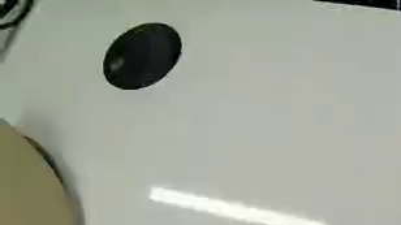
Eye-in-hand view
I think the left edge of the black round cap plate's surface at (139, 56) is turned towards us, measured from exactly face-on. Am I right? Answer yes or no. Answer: No.
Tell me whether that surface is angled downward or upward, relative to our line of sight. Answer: Up.
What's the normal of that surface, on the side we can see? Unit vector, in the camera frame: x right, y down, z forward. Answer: (-0.49, -0.60, -0.63)
